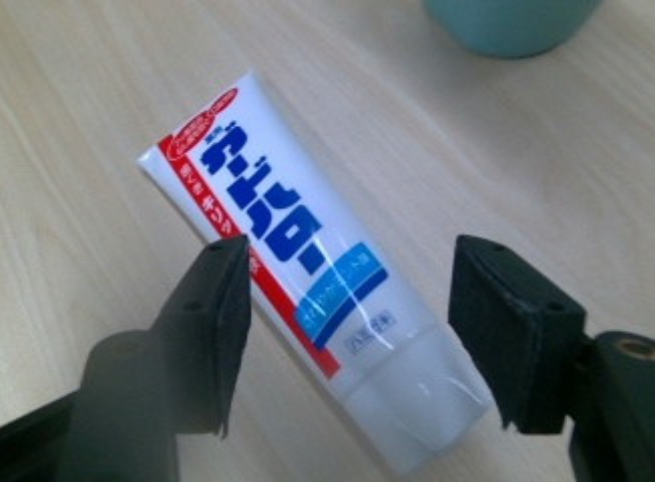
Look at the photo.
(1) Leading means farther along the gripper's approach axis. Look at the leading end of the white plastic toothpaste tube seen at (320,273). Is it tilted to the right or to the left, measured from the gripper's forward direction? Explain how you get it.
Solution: Ends: upper (196,113); lower (452,443)
Axis, lower to upper (right, down, forward): (-0.58, -0.70, 0.41)
Fingers: (-0.04, -0.30, 0.95)
Result: left
